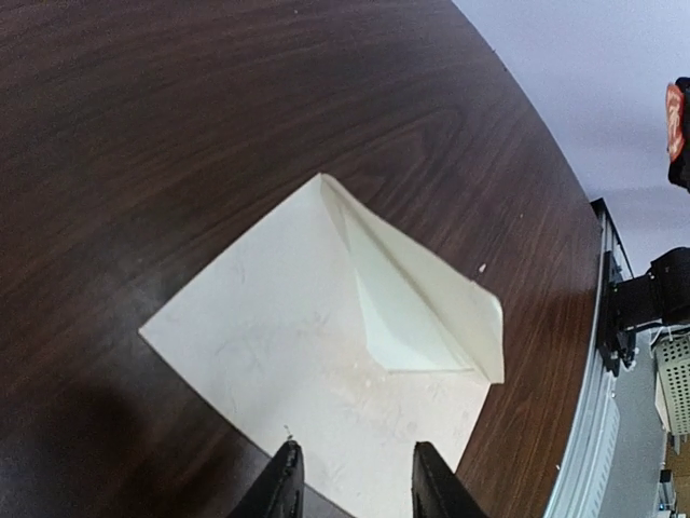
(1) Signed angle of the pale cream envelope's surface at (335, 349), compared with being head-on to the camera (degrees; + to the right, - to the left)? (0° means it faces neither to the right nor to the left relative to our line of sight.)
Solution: 32
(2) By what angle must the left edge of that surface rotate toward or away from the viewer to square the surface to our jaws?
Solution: Turn it away from the viewer by 35 degrees.
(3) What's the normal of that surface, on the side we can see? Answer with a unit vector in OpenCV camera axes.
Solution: [0.55, -0.29, -0.79]
